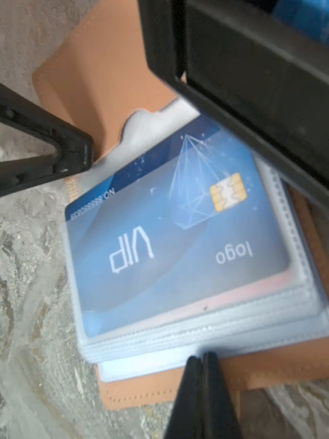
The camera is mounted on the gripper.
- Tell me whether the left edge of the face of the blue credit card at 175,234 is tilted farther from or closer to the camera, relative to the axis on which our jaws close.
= Farther
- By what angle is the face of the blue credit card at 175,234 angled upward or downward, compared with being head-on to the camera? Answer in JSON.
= {"direction": "up", "degrees": 2}
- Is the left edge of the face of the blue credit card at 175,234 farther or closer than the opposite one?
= Farther
